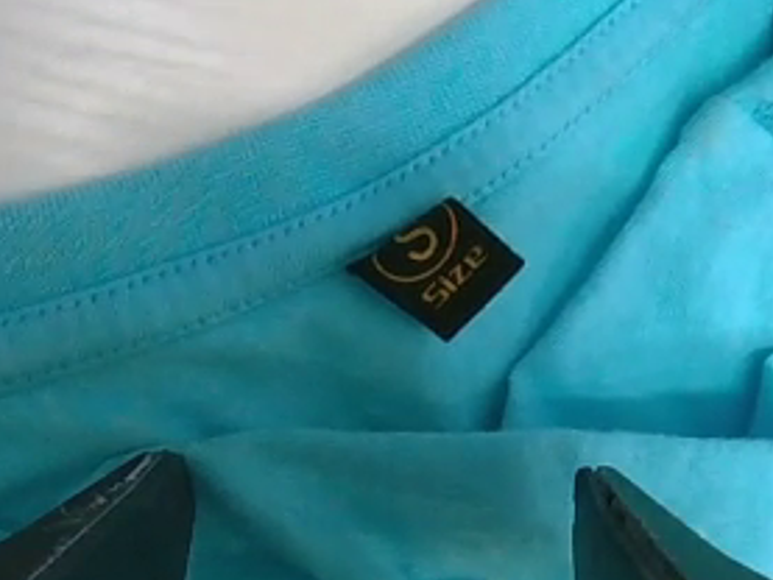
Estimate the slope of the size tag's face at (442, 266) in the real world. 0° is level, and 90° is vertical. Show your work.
Normal (right, down, forward): (0.26, 0.23, -0.94)
Up: (0.38, 0.20, -0.90)
Result: 7 degrees
